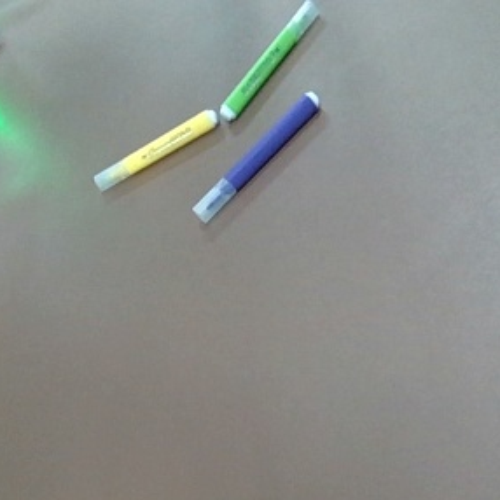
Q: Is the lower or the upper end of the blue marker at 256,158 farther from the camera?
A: the upper end
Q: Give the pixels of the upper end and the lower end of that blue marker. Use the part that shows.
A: 316,97 and 198,217
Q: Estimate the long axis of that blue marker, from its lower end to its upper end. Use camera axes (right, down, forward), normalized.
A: (0.70, -0.70, 0.11)
